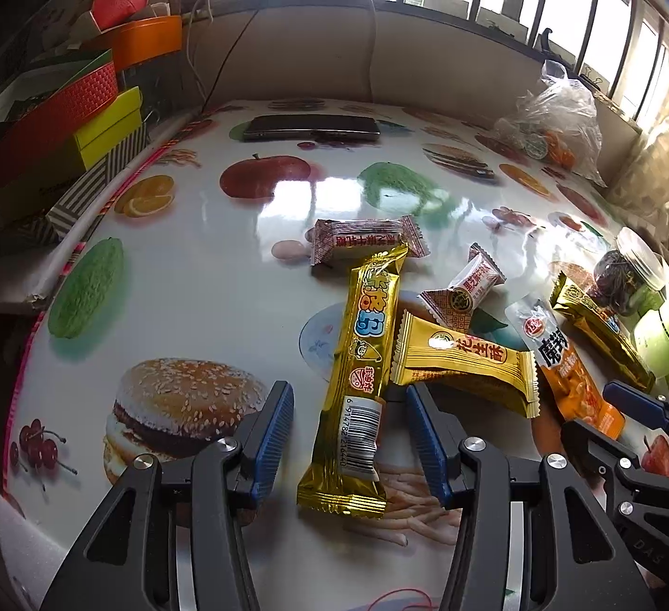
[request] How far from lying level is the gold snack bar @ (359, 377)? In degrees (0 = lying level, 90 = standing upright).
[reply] 2 deg.
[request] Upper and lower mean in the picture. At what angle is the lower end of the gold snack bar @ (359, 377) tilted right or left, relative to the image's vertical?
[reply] Left by 10 deg.
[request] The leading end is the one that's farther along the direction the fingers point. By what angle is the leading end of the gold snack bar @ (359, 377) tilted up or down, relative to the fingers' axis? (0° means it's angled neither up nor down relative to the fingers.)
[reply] Up by 43 deg.
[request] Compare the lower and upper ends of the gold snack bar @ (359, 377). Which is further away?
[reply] The upper end.
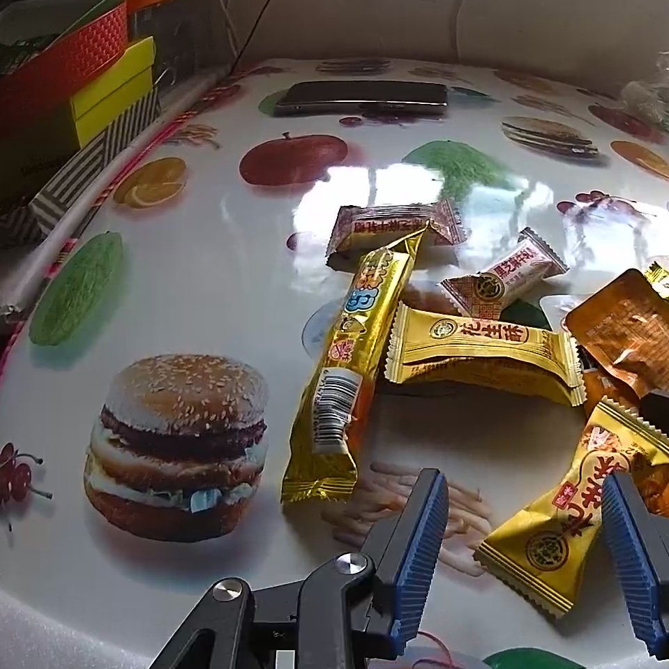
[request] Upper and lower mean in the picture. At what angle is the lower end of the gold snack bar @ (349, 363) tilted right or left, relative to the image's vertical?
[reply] Left by 18 deg.
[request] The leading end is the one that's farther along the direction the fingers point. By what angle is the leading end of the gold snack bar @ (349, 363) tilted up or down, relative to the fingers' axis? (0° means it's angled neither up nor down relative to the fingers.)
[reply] Up by 43 deg.
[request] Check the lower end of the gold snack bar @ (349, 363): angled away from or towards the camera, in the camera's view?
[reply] Towards the camera.
